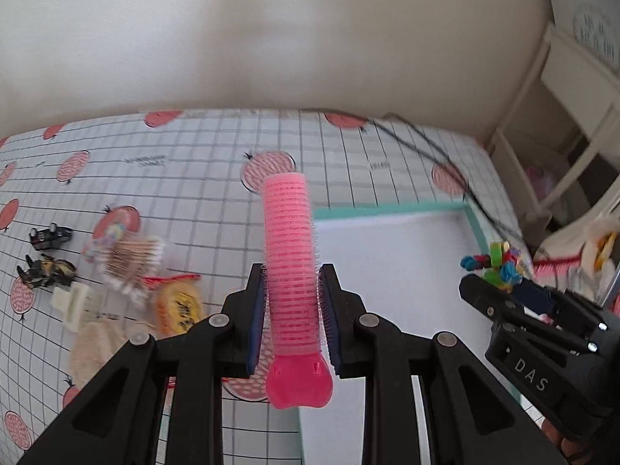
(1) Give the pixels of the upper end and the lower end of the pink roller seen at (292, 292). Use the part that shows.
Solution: (283, 173) and (301, 408)
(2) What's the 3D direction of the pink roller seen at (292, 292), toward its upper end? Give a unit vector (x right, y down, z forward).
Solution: x=-0.10, y=-0.97, z=0.23
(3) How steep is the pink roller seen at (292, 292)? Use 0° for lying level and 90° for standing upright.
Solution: 14 degrees
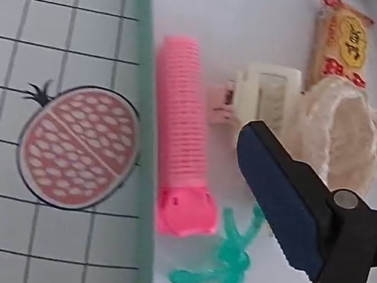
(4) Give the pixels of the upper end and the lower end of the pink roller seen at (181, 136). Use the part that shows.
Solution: (176, 35) and (181, 237)
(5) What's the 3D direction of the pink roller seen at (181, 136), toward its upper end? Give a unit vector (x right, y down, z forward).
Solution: x=-0.04, y=-0.98, z=0.18
